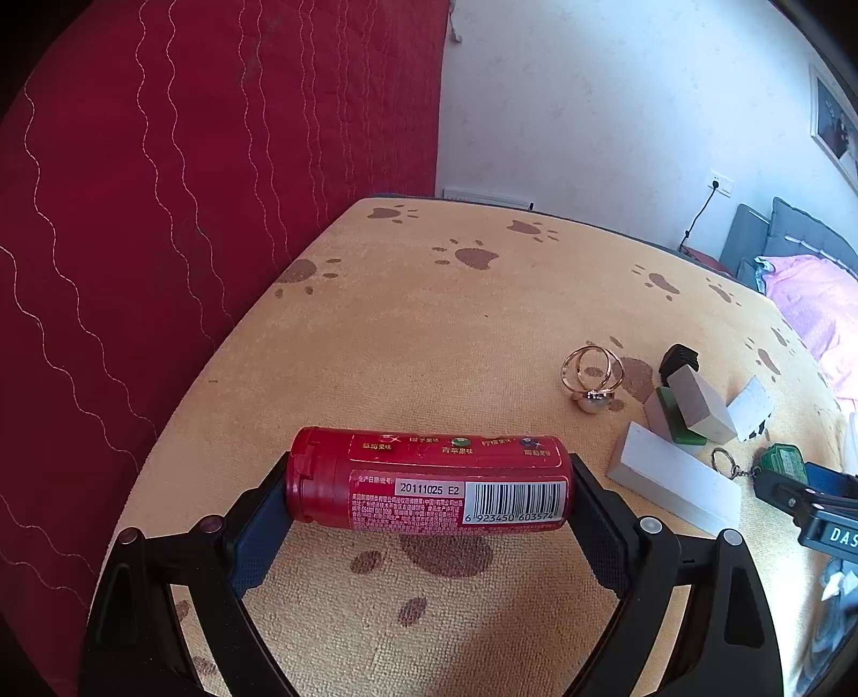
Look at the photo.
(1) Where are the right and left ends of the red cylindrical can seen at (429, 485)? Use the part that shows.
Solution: (572, 483) and (286, 471)
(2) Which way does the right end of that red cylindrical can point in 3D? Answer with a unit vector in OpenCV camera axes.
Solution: (1.00, 0.05, 0.00)
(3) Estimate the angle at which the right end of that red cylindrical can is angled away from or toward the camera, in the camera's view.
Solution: 2° away
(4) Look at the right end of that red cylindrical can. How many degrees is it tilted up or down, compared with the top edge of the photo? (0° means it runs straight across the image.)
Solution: 2° down
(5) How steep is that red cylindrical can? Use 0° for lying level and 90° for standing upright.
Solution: 1°
